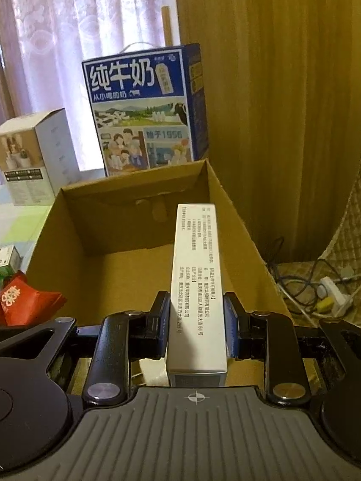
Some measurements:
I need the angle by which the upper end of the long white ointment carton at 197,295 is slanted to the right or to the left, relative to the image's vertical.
0 degrees

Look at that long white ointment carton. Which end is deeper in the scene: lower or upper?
the upper end

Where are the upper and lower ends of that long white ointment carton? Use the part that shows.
197,203 and 197,386

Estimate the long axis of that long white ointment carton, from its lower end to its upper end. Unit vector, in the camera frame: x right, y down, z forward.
[0.04, -0.59, 0.80]

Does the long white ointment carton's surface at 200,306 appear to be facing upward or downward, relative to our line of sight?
upward

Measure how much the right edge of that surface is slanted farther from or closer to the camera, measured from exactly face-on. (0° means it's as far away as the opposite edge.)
1 degree closer to the camera

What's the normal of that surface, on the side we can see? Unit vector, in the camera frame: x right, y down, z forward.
[-0.05, -0.80, -0.59]

